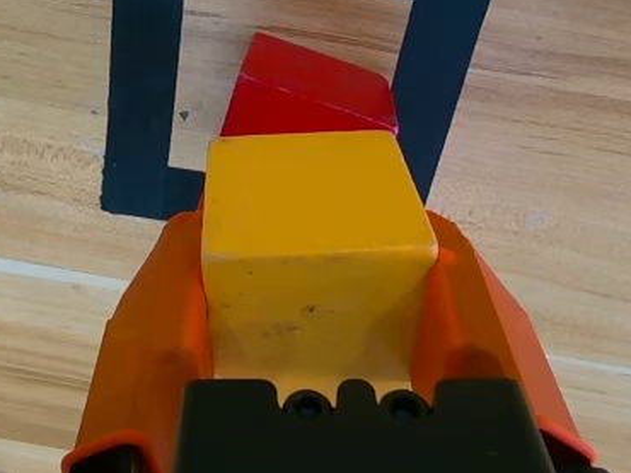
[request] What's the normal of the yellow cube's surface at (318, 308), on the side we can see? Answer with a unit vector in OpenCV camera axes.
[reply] [0.07, 0.62, -0.78]
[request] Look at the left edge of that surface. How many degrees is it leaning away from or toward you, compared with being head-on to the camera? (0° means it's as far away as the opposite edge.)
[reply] toward by 6 degrees
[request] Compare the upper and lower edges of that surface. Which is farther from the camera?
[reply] lower
